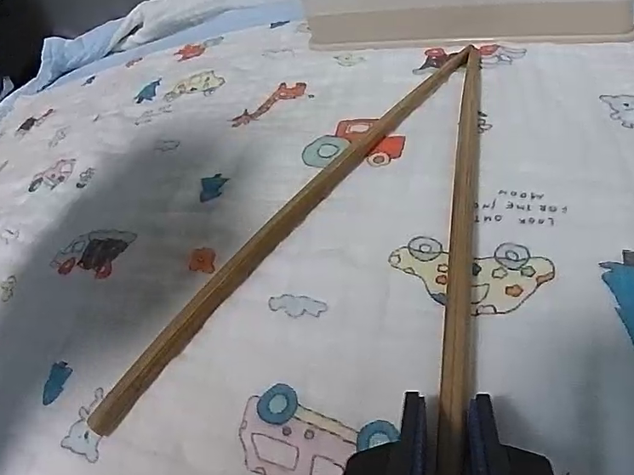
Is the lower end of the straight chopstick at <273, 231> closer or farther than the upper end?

Closer.

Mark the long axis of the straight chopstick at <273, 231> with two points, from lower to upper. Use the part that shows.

<94, 432> and <474, 48>

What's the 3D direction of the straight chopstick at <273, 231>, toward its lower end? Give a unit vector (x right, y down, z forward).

x=-0.64, y=0.67, z=-0.37

